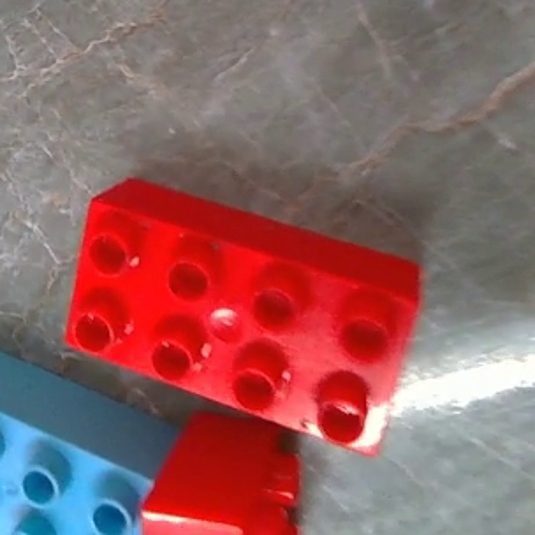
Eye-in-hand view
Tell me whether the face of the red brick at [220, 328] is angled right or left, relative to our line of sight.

Left

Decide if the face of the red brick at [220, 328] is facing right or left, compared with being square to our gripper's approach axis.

Left

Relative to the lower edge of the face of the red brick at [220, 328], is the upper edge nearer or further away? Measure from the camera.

Nearer

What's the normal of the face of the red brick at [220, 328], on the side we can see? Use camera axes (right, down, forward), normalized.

(-0.22, 0.31, -0.93)

